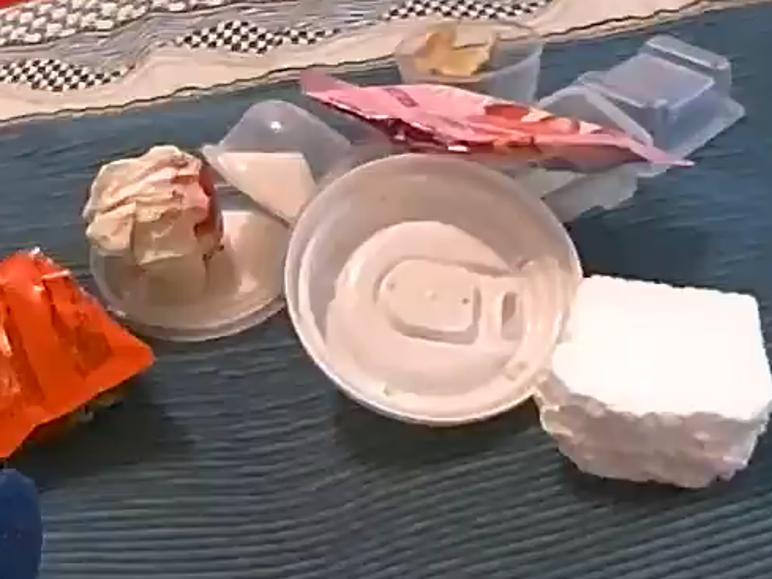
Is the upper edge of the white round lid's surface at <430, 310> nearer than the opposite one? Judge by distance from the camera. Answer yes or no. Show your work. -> Normal (right, down, forward): (0.07, -0.50, -0.86)
Result: No.
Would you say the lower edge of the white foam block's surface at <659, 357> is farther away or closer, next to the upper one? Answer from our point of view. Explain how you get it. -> Normal (right, down, forward): (-0.02, -0.80, -0.60)
Result: Closer.
